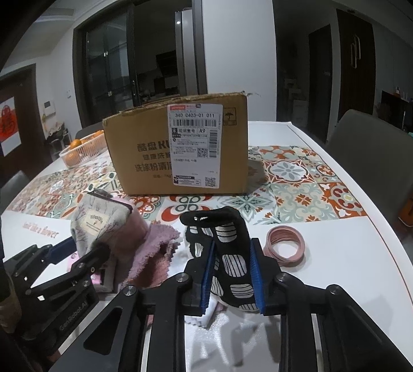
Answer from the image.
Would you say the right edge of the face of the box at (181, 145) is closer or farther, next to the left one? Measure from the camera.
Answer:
closer
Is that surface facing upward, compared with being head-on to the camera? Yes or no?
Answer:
no
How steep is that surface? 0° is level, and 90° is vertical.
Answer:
90 degrees
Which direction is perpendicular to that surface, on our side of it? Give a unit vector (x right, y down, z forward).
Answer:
x=-0.16, y=0.55, z=-0.82
